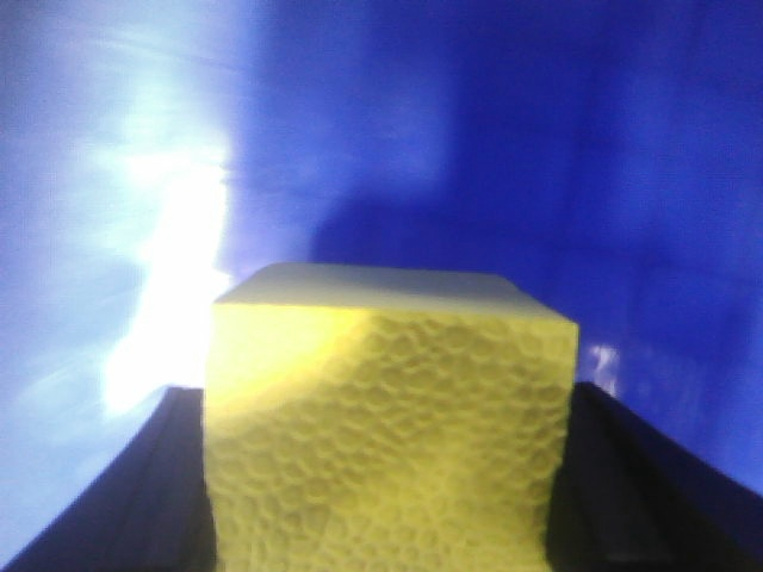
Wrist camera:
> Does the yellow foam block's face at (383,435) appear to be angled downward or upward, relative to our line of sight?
Downward.
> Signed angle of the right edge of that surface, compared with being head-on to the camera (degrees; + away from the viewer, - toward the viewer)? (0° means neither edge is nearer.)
7
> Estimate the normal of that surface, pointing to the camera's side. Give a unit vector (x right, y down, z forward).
[0.11, 0.10, -0.99]
